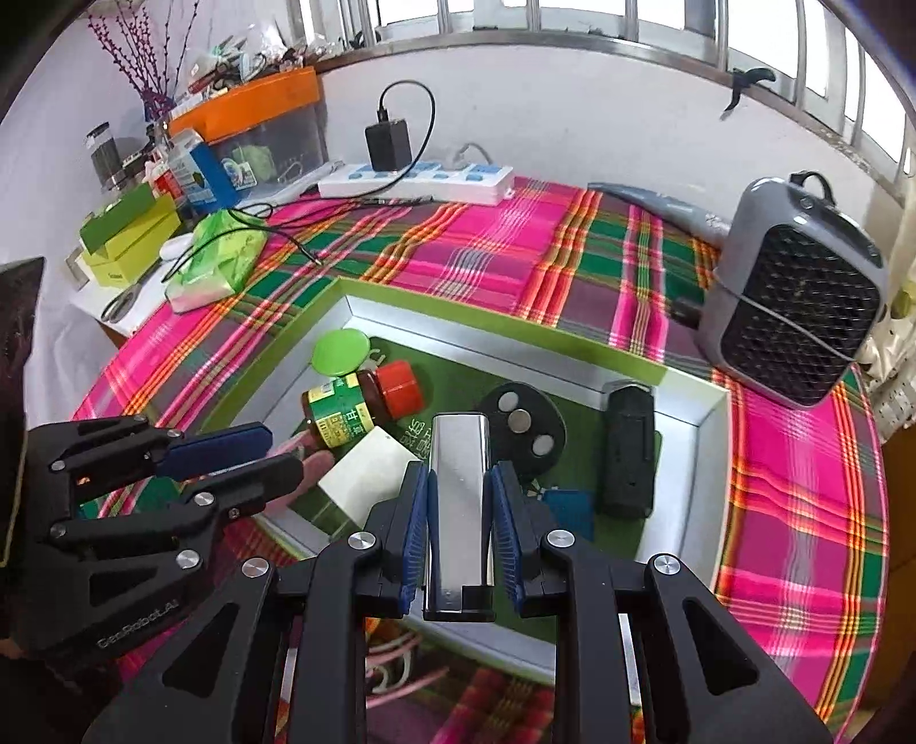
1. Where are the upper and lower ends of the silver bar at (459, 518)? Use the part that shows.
(462, 412) and (456, 622)
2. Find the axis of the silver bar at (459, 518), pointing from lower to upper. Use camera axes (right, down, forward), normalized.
x=0.03, y=-0.73, z=0.68
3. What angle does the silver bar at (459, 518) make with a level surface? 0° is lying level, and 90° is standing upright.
3 degrees
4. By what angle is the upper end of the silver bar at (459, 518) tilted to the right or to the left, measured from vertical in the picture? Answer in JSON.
{"direction": "right", "degrees": 2}
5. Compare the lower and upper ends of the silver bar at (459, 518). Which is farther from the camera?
upper
